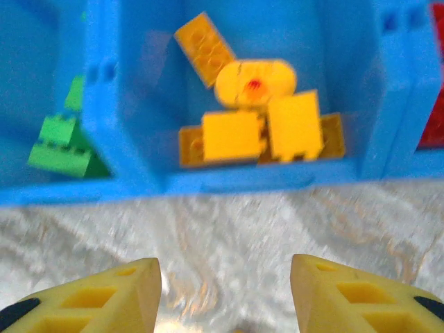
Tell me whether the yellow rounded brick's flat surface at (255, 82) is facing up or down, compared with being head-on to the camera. up
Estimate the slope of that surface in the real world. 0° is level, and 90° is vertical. 1 degree
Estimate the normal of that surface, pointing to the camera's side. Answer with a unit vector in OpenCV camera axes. [-0.20, -0.15, -0.97]
